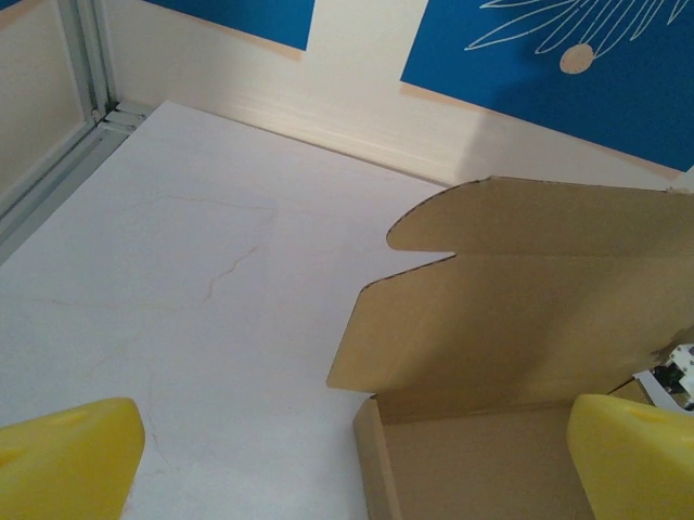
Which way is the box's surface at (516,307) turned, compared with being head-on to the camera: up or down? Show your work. Normal (right, down, forward): x=0.15, y=0.73, z=-0.67
Result: down
